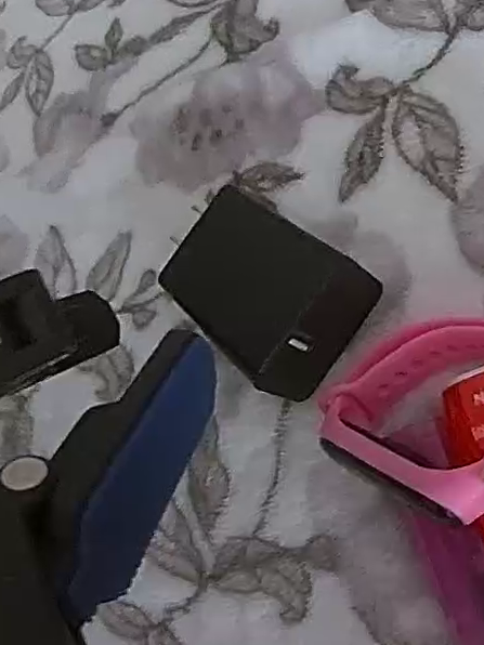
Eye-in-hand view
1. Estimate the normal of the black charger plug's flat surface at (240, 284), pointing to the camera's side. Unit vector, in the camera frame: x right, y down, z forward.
[-0.57, -0.26, -0.78]
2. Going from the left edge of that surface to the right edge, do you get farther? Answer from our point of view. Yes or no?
No.
